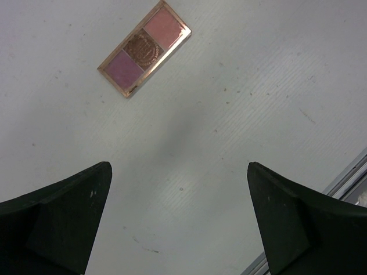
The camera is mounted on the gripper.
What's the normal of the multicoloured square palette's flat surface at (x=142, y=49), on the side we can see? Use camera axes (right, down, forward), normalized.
x=0.04, y=0.16, z=-0.99
